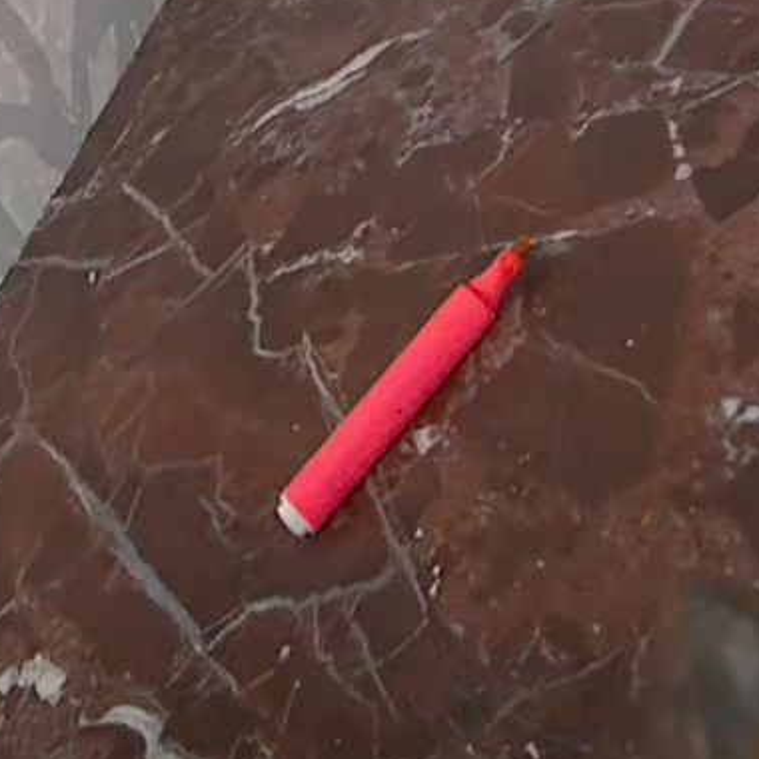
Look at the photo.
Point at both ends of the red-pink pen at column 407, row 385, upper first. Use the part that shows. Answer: column 526, row 246 and column 286, row 526
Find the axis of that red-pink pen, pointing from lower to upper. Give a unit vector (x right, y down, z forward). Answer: x=0.69, y=-0.73, z=-0.02
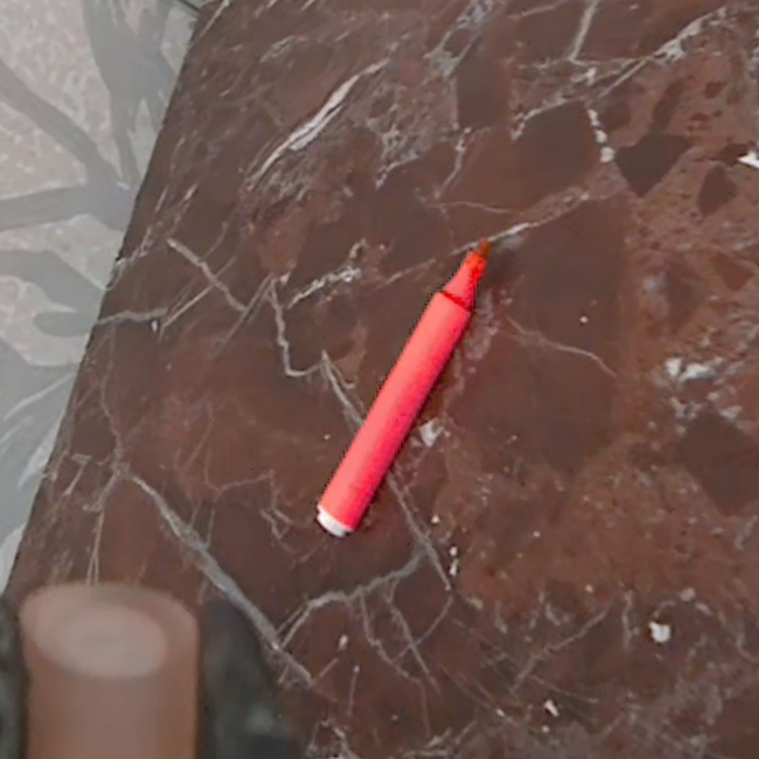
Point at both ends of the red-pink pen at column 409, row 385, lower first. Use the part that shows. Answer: column 328, row 533 and column 487, row 242
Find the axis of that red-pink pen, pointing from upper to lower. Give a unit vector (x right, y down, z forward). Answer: x=-0.52, y=0.85, z=0.12
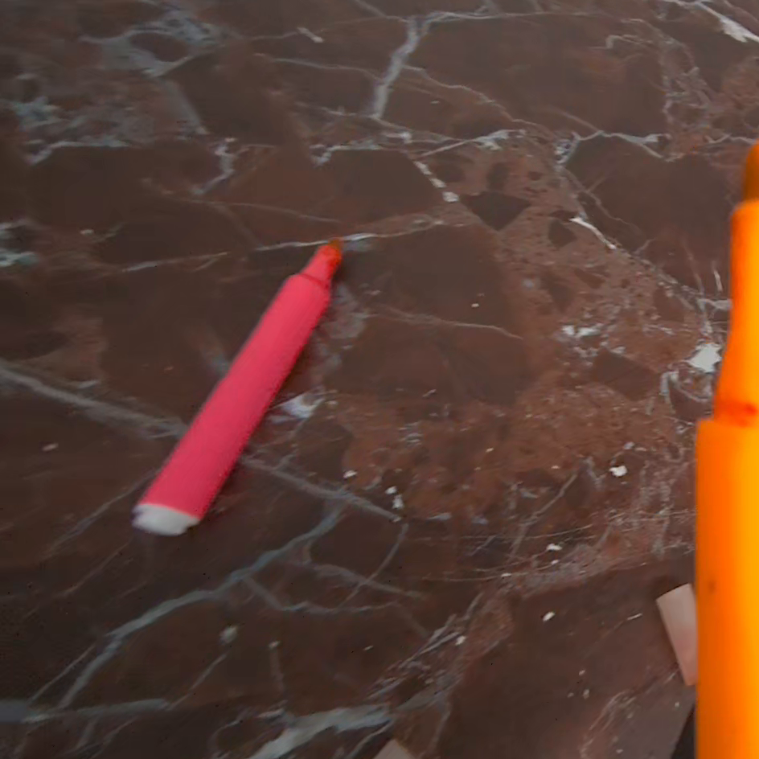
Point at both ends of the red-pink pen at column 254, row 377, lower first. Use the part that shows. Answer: column 156, row 533 and column 338, row 242
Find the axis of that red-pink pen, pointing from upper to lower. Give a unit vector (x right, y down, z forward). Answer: x=-0.38, y=0.84, z=-0.39
